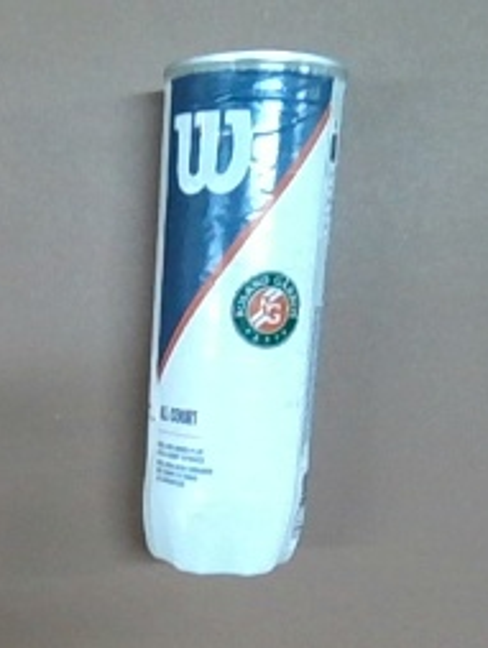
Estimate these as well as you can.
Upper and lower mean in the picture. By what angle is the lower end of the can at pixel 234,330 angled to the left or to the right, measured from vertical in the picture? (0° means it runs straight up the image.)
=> 4° to the left.
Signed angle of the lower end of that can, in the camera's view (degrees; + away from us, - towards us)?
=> 2
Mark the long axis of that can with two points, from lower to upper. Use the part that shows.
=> 217,574 and 254,52
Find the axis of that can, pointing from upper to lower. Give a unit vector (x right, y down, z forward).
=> [-0.05, 1.00, 0.03]
